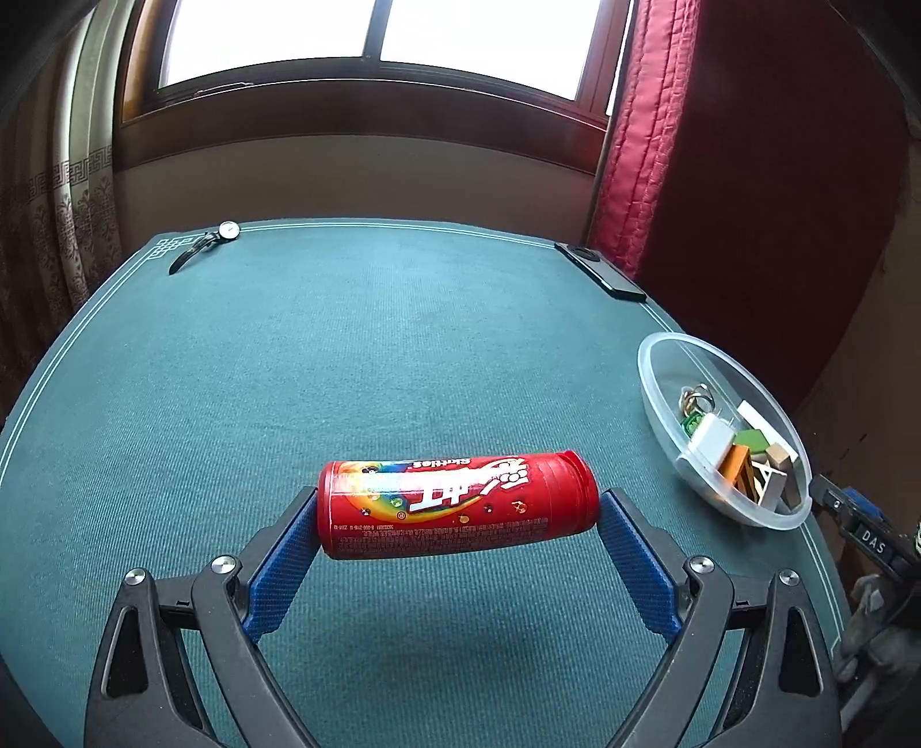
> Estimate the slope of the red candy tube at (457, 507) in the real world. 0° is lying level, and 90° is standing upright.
3°
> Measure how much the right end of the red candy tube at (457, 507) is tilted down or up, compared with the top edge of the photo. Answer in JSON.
{"direction": "up", "degrees": 4}
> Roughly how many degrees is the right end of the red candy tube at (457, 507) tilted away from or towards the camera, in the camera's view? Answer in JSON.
{"direction": "away", "degrees": 13}
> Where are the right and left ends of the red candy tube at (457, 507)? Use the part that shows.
(597, 490) and (317, 511)
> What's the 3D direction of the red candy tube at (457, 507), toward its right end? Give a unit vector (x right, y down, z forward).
(0.98, 0.00, 0.21)
